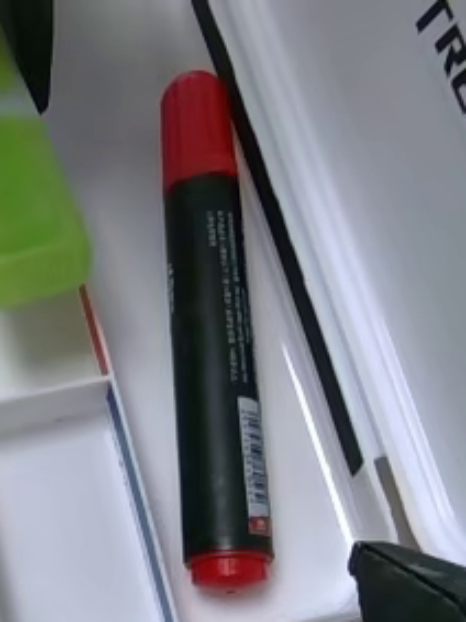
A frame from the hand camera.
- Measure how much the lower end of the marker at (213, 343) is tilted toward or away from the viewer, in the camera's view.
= 28° toward
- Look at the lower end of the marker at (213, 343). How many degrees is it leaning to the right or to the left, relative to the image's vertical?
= 4° right
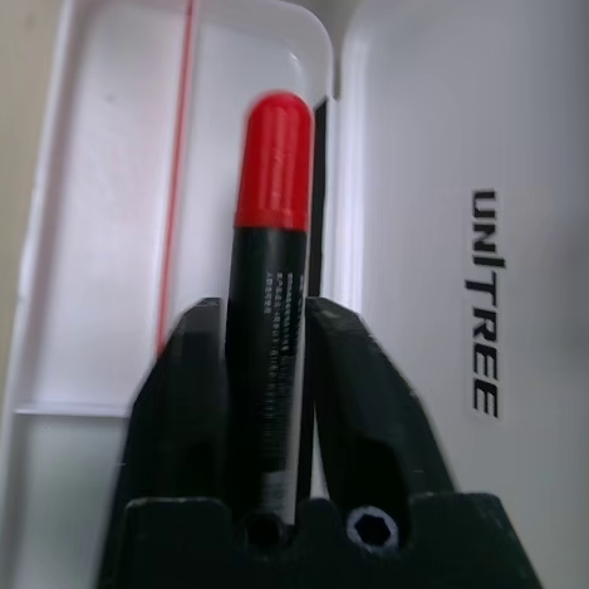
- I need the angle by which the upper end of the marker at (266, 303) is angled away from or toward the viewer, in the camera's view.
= 10° away
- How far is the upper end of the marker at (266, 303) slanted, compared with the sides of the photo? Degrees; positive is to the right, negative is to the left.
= 4
